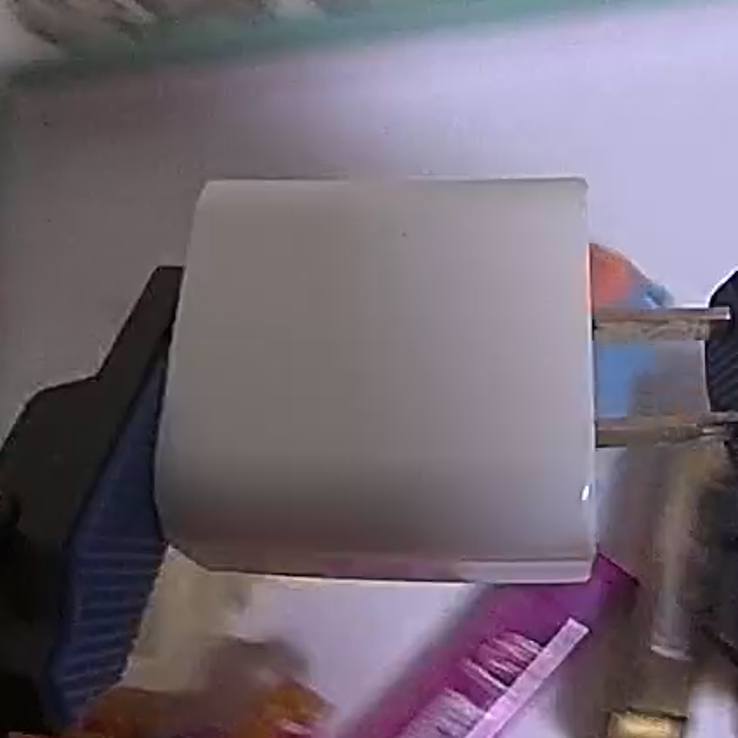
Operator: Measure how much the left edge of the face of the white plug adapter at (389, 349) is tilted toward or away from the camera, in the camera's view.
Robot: Away by 7°.
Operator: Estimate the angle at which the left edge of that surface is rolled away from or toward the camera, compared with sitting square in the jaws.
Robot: Away by 4°.
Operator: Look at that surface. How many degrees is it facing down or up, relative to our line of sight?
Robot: Up by 21°.
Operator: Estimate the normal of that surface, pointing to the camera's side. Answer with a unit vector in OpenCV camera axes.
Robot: [-0.14, -0.35, -0.93]
